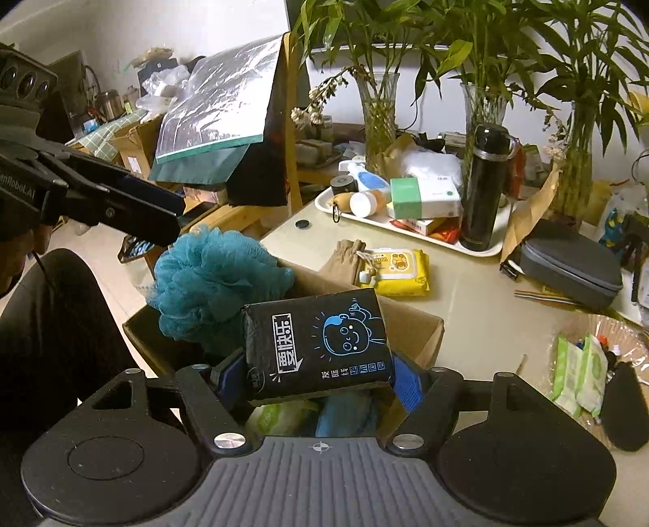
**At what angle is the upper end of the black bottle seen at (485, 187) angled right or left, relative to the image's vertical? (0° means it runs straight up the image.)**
12° right

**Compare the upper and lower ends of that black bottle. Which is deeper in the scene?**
the lower end

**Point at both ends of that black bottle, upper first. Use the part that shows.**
(496, 124) and (469, 249)

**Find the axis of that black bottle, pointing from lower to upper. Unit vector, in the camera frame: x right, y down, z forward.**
x=-0.08, y=-0.74, z=-0.67

